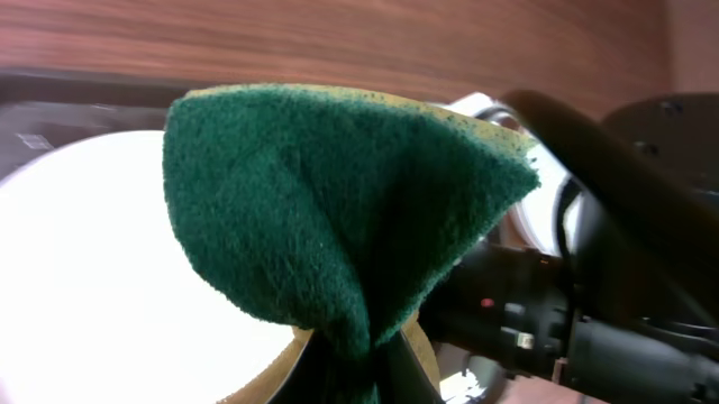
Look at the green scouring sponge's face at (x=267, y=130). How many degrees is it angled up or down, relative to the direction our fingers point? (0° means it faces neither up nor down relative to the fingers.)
22° up
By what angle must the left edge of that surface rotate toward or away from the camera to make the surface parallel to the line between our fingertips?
turn it 4° toward the camera
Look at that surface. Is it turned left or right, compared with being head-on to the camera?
left
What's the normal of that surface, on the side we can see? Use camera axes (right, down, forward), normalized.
(-0.07, 0.08, -0.99)
